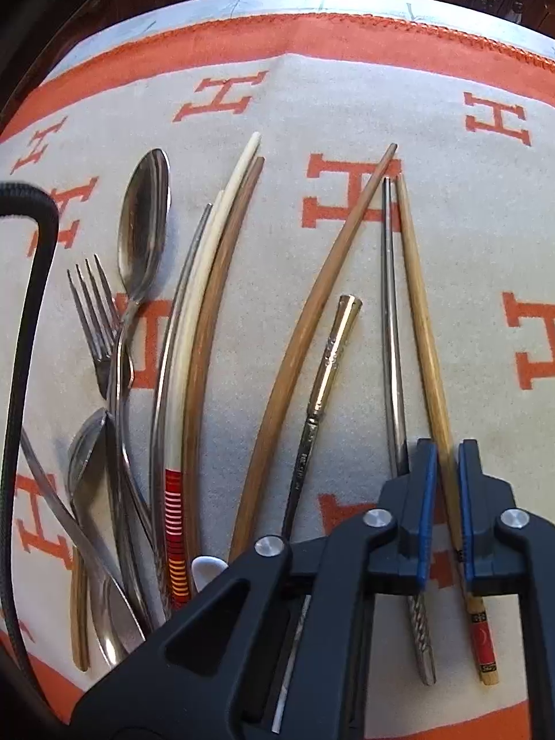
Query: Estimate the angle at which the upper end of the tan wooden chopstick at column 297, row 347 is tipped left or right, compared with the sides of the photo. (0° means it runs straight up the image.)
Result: right by 21°
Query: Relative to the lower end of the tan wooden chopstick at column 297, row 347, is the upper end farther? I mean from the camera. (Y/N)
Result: Y
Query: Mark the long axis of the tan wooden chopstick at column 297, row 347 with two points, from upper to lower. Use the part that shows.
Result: column 396, row 144 and column 238, row 563
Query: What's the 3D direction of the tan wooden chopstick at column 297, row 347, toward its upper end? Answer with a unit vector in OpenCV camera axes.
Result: x=0.35, y=-0.93, z=0.14
